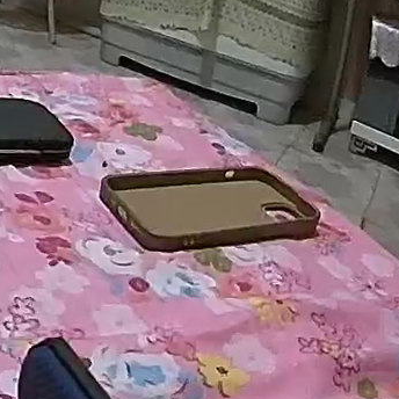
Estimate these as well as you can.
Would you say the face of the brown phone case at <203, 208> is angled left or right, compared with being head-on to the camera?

Right.

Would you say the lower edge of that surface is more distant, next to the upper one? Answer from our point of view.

No.

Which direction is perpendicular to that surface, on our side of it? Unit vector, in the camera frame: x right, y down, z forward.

x=0.29, y=-0.87, z=-0.39

